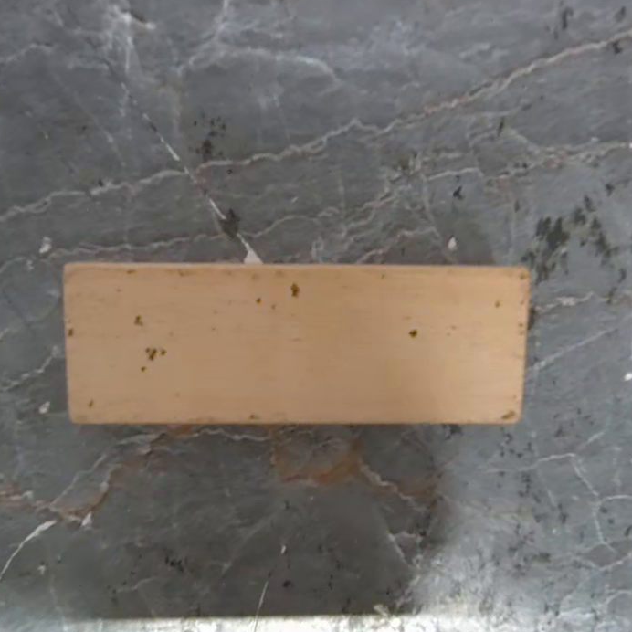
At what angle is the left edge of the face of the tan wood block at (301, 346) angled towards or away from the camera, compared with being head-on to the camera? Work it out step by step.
Normal (right, down, forward): [0.09, 0.08, -0.99]
Result: 4 degrees towards
